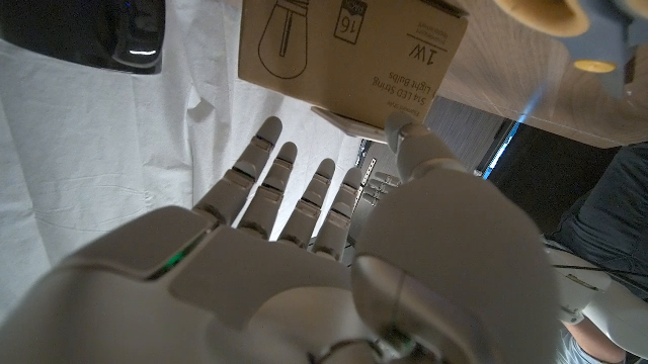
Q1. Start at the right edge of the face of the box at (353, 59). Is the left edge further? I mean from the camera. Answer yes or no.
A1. no

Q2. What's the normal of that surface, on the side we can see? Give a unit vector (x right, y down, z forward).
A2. x=0.08, y=0.42, z=-0.91

